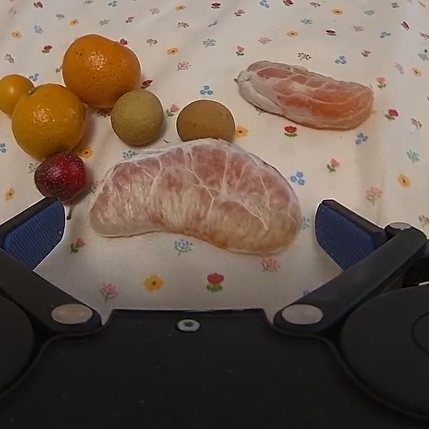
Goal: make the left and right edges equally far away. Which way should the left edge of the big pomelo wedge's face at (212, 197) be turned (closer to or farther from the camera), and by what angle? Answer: Turn it 7 degrees closer to the camera.
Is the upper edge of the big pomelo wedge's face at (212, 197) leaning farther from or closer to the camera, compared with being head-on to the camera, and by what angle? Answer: 7 degrees farther from the camera.
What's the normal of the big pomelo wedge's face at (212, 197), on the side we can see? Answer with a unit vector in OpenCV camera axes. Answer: x=-0.12, y=-0.07, z=-0.99
